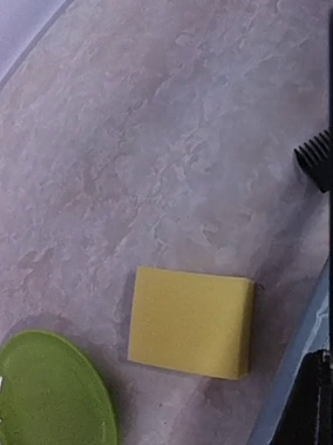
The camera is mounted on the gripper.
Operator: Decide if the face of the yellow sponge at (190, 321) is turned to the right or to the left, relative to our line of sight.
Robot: to the left
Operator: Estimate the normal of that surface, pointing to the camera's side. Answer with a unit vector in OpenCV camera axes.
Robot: x=-0.43, y=-0.25, z=-0.87
